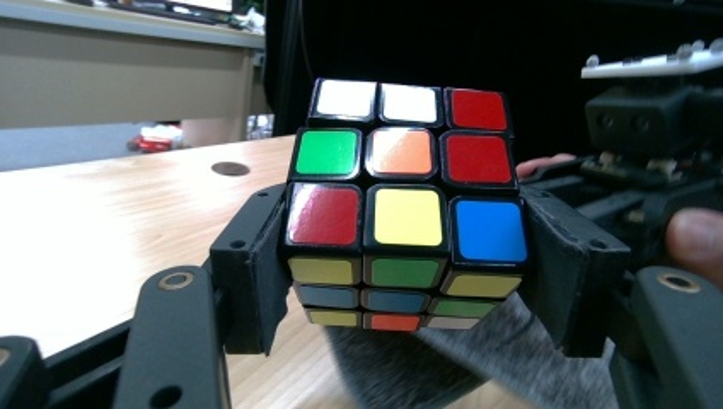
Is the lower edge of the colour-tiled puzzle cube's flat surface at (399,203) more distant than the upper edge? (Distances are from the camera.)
No
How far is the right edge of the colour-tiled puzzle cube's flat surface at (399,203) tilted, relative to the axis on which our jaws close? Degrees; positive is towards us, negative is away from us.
-1
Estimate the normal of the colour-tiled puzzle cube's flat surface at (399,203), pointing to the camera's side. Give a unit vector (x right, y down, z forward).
x=0.01, y=-0.50, z=-0.87
